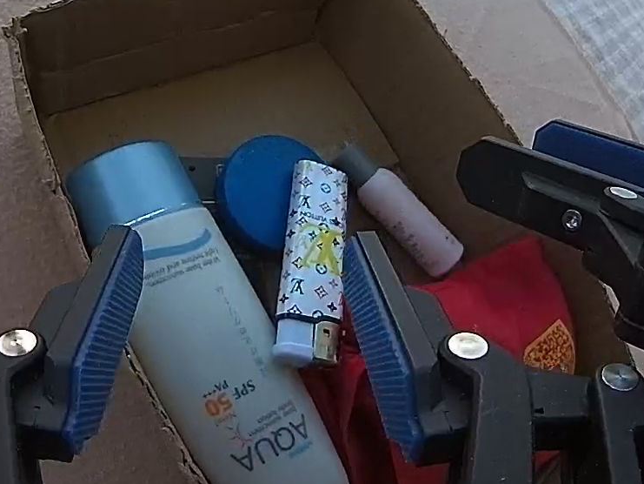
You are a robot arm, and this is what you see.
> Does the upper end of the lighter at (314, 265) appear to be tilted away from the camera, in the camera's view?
Yes
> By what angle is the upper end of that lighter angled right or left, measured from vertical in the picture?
Right by 4 deg
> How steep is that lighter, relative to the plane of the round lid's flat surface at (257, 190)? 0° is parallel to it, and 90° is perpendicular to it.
12 deg
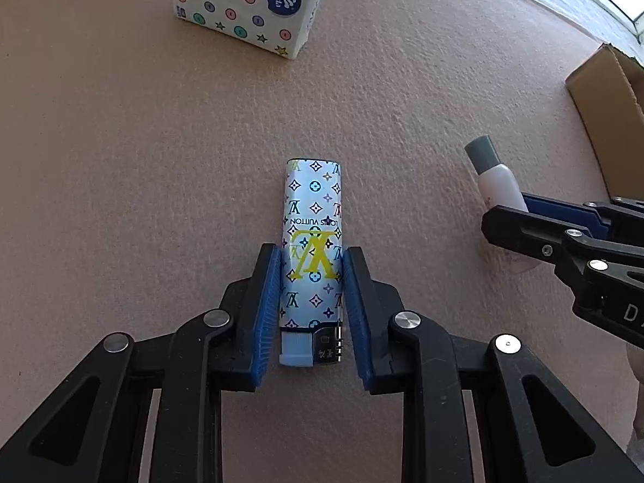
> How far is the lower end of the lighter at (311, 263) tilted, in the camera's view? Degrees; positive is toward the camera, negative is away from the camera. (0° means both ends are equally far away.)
7
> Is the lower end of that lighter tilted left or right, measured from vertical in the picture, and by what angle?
Left by 1 deg
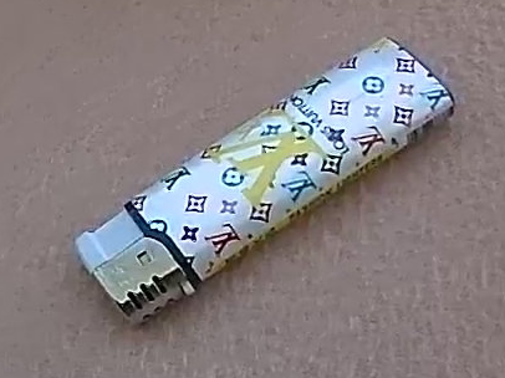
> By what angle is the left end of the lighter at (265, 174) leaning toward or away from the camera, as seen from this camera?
Toward by 11 deg
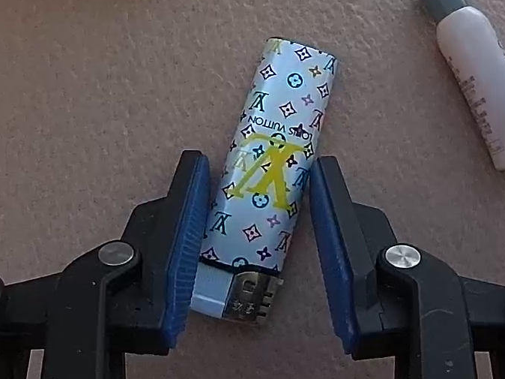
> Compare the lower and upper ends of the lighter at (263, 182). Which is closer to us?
Lower
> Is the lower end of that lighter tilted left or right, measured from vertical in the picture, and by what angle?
Left by 16 deg
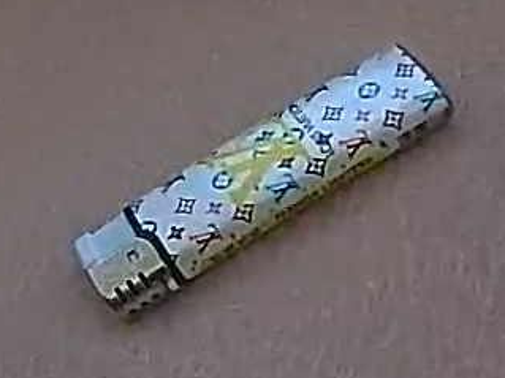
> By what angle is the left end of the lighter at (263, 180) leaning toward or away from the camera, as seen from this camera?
Toward by 4 deg
